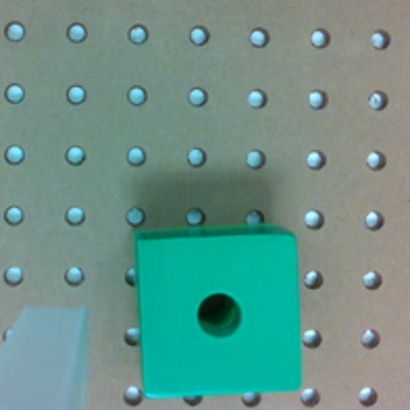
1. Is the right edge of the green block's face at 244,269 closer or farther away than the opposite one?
Farther away.
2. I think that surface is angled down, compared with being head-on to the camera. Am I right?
Yes.
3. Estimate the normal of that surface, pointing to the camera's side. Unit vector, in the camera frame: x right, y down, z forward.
x=0.19, y=0.12, z=-0.98
